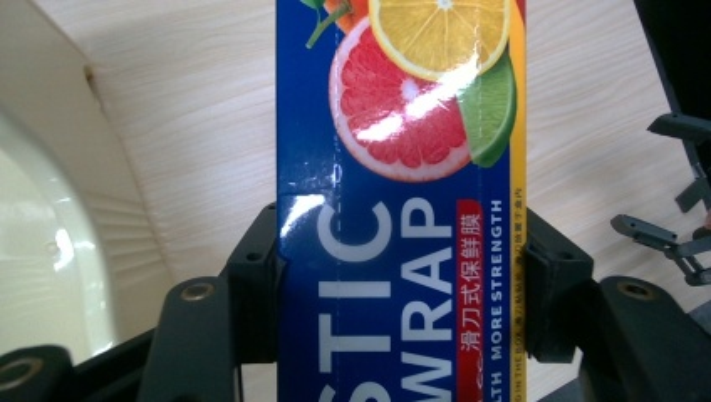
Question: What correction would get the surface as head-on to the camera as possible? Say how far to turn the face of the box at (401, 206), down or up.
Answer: 0 degrees.

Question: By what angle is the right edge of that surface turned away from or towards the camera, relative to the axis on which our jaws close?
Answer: 0 degrees.

